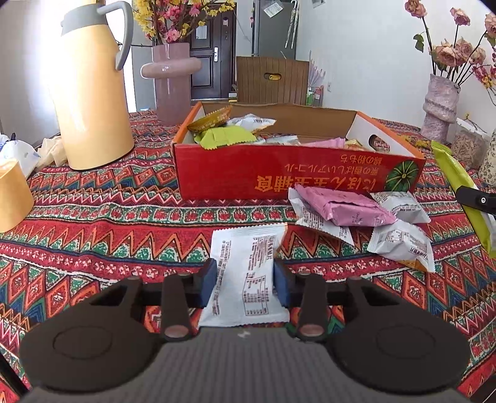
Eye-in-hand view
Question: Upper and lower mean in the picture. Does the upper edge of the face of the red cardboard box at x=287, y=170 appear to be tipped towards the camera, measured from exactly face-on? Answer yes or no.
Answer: Yes

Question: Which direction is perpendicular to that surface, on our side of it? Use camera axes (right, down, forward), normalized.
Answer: (0.06, 0.62, -0.78)

